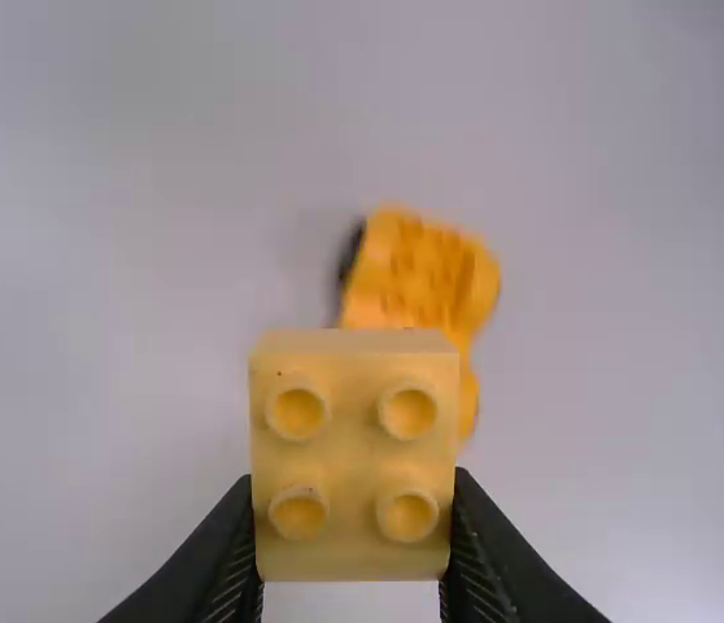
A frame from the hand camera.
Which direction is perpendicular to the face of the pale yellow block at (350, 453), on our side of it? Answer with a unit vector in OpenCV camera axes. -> x=0.04, y=0.10, z=-0.99
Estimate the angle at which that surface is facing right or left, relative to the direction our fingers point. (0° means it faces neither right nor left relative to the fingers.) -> 1 degree right
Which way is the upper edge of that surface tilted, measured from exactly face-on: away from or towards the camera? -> towards the camera
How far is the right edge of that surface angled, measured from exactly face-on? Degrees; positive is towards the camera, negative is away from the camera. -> -1
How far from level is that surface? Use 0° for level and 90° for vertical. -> 25 degrees
